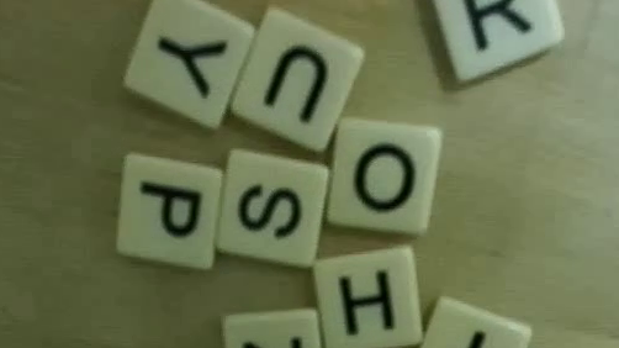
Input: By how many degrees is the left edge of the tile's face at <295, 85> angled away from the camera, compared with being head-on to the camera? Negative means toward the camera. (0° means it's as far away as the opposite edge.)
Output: 3
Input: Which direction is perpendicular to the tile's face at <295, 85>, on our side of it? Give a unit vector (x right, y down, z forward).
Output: [-0.04, 0.02, -1.00]
